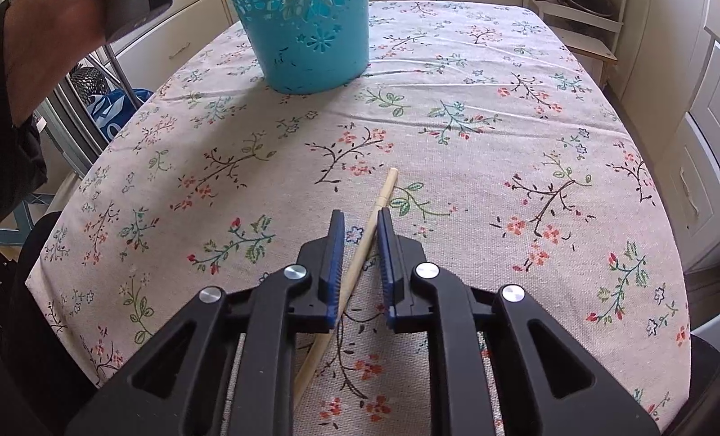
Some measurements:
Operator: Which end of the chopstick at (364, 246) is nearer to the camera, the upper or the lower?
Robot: Lower
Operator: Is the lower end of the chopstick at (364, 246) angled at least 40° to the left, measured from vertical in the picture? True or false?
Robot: False
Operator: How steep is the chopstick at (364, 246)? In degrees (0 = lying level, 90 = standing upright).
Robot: 1°
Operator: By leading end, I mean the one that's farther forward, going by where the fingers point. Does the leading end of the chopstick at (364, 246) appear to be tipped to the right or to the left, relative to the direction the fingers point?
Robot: Right
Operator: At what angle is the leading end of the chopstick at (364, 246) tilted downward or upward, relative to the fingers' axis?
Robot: 31° up
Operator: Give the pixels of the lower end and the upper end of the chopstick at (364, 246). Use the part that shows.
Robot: (332, 324) and (394, 167)
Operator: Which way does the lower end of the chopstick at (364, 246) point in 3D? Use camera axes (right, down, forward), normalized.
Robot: (-0.34, 0.81, -0.47)
